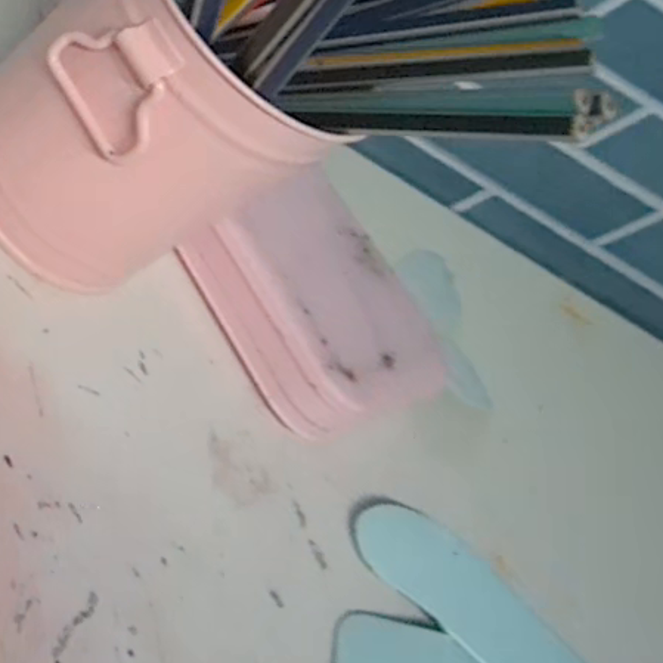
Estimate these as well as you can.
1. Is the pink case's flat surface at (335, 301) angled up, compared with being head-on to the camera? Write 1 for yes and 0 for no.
1
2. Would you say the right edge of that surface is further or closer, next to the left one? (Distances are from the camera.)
Further.
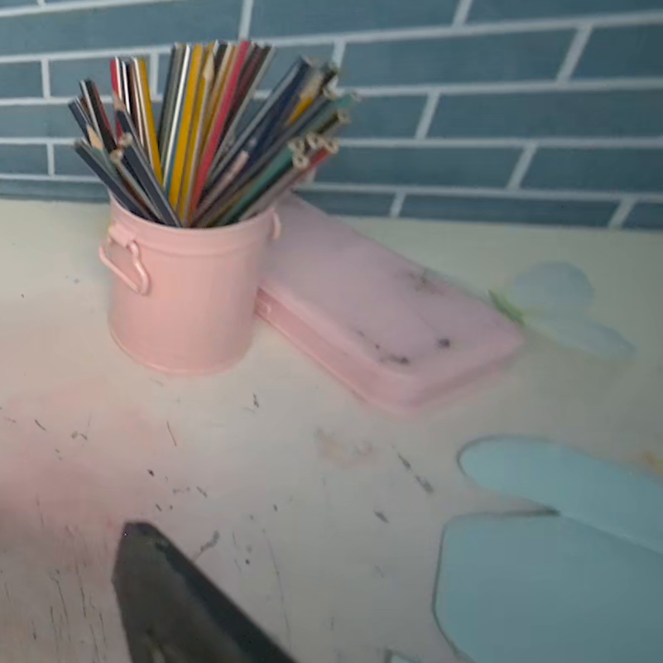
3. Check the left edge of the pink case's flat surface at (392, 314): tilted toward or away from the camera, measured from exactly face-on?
Toward.
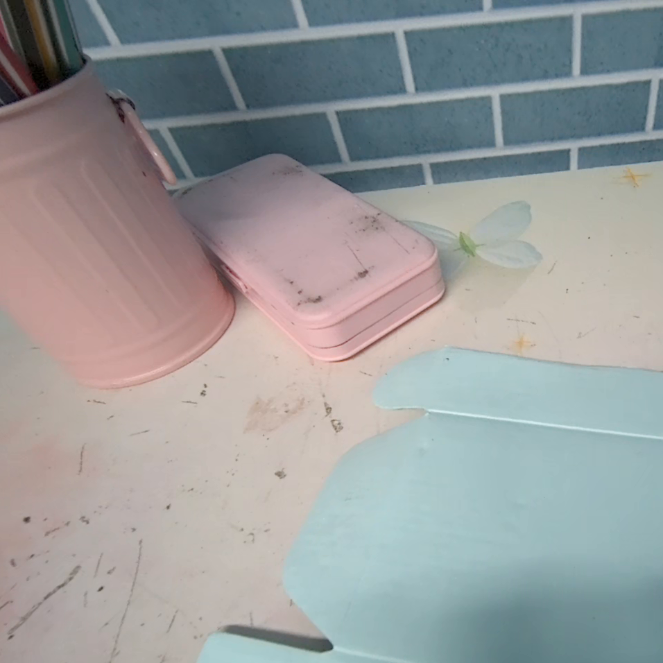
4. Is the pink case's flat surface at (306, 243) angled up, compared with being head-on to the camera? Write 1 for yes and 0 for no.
1
